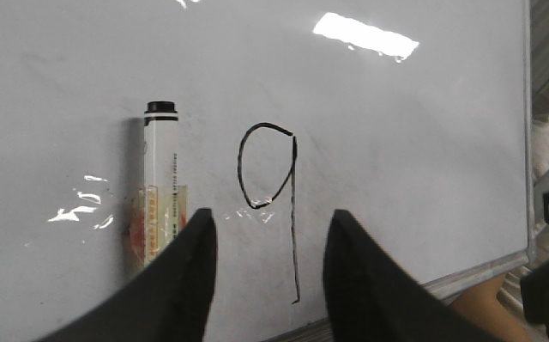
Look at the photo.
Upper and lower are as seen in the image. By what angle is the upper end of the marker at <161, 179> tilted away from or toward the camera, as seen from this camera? Away from the camera by 1°.
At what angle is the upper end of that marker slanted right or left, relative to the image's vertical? 0°.
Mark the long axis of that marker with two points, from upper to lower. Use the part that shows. <161, 101> and <160, 262>
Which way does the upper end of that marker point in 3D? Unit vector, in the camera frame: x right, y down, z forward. (-0.04, -1.00, 0.02)
